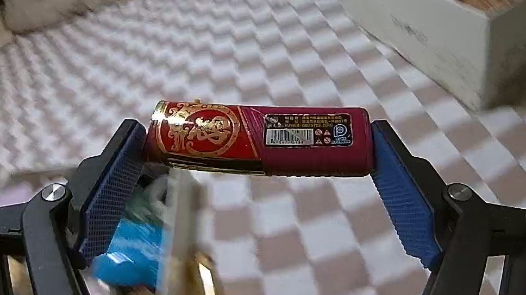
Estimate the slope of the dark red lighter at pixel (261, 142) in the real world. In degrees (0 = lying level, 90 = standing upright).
16 degrees

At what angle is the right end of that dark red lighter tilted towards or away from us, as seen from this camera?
4 degrees towards us

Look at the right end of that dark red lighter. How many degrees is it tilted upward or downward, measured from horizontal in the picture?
4 degrees downward

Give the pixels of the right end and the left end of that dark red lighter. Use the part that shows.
(376, 146) and (147, 129)

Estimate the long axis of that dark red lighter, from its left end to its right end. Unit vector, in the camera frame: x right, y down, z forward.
[1.00, 0.08, -0.05]

